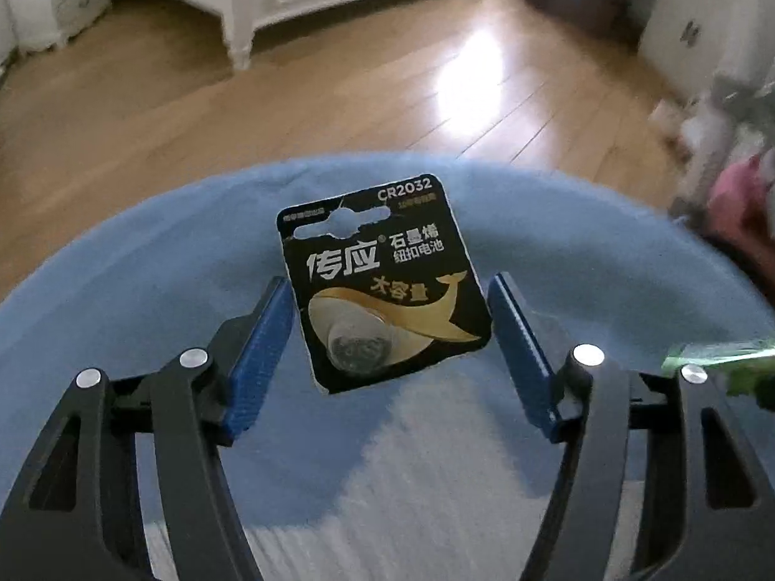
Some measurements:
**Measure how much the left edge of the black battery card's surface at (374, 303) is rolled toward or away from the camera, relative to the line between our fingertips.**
1 degree away

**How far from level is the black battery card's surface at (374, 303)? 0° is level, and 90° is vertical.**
15 degrees

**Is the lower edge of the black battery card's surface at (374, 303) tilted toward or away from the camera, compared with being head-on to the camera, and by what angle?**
11 degrees toward

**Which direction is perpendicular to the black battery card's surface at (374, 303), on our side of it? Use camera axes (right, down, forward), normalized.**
x=-0.02, y=-0.22, z=-0.98

